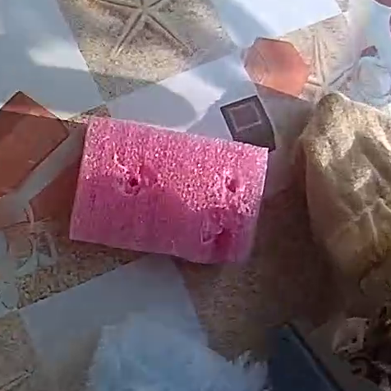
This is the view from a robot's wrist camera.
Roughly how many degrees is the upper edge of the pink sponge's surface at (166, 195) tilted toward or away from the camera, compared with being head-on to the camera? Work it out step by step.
Normal (right, down, forward): (0.21, 0.03, -0.98)
Result: 2 degrees toward the camera.
